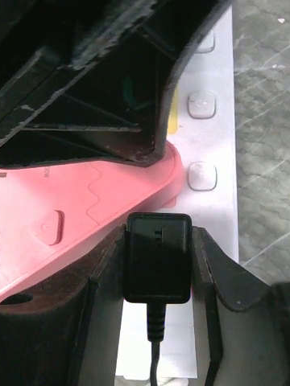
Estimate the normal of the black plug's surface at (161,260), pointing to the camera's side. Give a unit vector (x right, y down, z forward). (-0.07, -0.21, -0.97)
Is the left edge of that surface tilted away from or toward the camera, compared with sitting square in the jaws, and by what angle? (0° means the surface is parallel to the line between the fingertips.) Toward the camera by 1 deg
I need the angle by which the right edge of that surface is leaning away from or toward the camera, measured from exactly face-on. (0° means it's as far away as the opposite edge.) Toward the camera by 1 deg
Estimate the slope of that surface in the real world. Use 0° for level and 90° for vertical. 5 deg
